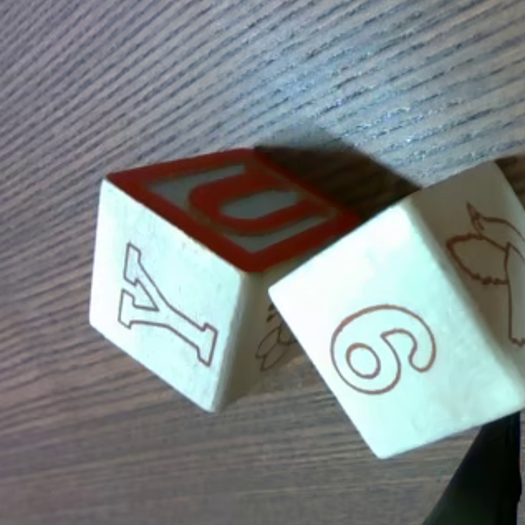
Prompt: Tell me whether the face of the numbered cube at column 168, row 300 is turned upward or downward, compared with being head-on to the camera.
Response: down

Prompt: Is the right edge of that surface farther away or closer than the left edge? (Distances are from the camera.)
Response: closer

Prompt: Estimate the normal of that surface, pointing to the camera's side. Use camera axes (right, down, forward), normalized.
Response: (-0.69, 0.32, -0.65)

